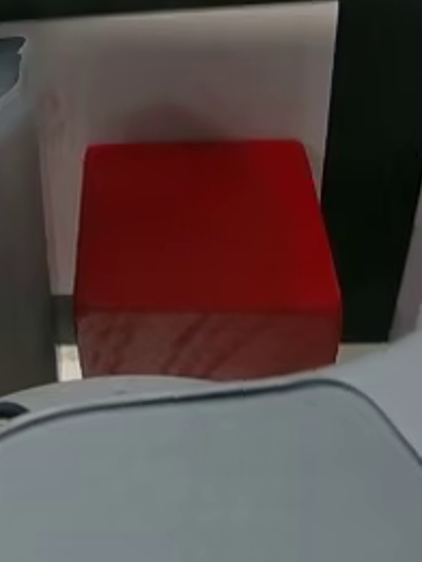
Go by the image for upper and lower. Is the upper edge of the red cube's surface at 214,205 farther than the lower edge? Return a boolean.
true
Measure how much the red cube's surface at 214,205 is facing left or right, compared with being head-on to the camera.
right by 4°
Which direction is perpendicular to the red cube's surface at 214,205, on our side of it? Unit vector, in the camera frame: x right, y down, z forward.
x=0.04, y=-0.72, z=-0.69
